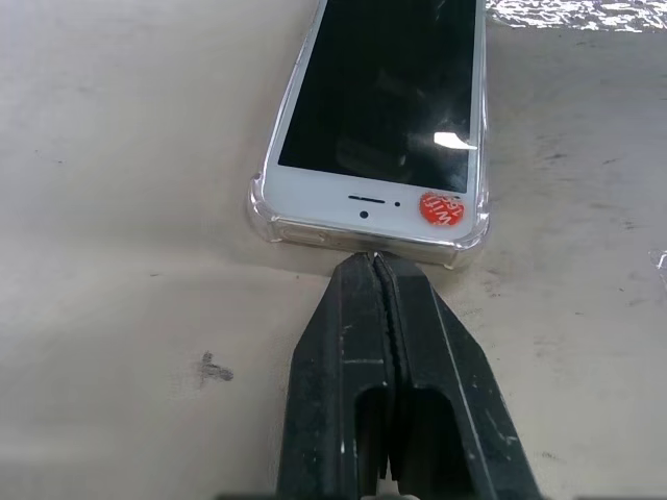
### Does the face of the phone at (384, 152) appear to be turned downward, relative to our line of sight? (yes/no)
No

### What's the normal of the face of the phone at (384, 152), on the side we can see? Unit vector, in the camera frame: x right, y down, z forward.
x=0.01, y=-0.41, z=-0.91

